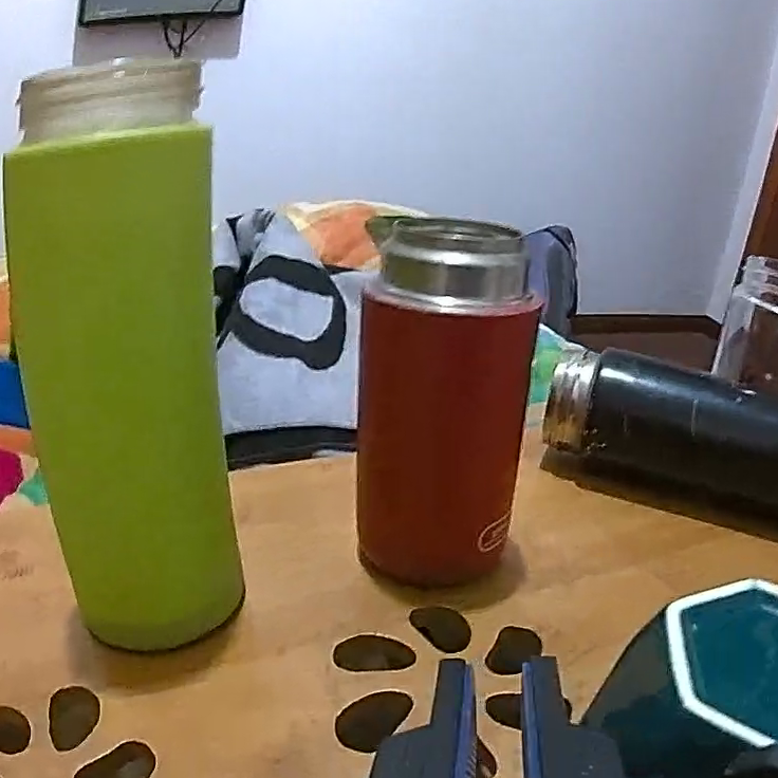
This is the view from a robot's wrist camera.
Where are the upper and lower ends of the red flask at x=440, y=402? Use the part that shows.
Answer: x=446, y=218 and x=438, y=588
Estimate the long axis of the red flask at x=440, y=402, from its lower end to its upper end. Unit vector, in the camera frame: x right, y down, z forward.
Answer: (-0.02, -0.94, -0.34)
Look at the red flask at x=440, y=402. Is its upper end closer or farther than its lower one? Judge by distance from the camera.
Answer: Closer.
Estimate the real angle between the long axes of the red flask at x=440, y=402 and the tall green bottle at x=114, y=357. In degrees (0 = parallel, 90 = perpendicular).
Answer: 4 degrees.
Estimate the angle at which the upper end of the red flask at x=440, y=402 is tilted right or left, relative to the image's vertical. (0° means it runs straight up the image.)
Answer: 1 degree right.
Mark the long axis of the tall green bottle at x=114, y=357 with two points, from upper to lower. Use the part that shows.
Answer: x=107, y=62 and x=175, y=649
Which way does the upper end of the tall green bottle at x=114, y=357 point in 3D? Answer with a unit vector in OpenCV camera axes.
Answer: (0.03, -0.92, -0.39)
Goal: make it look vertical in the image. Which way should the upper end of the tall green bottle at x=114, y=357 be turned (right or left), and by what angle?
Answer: Turn it 7 degrees right.
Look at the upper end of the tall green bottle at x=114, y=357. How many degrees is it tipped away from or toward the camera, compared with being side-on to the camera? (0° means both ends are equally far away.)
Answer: 22 degrees toward.
